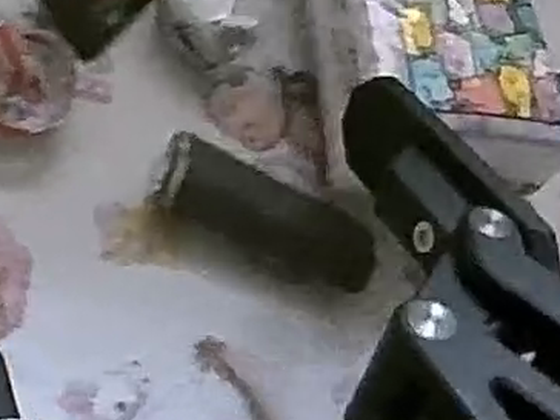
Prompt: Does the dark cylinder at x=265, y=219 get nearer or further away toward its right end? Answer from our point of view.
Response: Further away.

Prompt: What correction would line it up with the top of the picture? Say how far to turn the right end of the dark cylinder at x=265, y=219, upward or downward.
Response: Turn it 28° up.

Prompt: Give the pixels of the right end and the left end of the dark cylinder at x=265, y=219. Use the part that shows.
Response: x=372, y=276 and x=158, y=163

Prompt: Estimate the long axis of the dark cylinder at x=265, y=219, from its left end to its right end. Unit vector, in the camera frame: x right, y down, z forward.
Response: [0.85, 0.45, 0.27]

